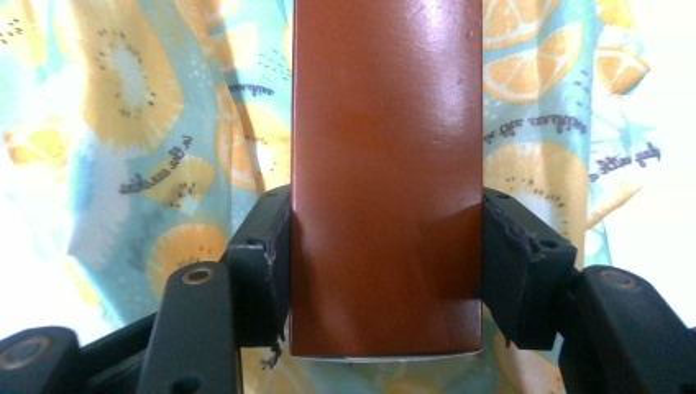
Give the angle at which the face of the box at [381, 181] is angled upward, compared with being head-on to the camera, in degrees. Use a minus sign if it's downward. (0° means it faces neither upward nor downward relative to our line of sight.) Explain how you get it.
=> Normal (right, down, forward): (0.02, -0.05, -1.00)
Result: 5
